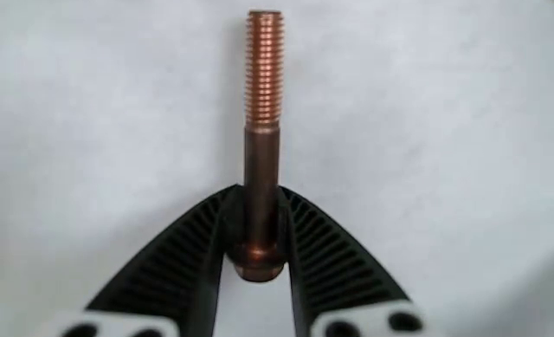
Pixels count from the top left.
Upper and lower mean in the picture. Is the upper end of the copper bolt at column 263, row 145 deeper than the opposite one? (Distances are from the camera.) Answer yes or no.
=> no
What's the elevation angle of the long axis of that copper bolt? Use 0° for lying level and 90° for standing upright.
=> 9°
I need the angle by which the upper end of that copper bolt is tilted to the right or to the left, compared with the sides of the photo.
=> 1° right
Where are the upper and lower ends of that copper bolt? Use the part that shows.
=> column 266, row 10 and column 259, row 281
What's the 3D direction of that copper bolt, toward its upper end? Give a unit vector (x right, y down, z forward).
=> x=0.03, y=-0.93, z=-0.36
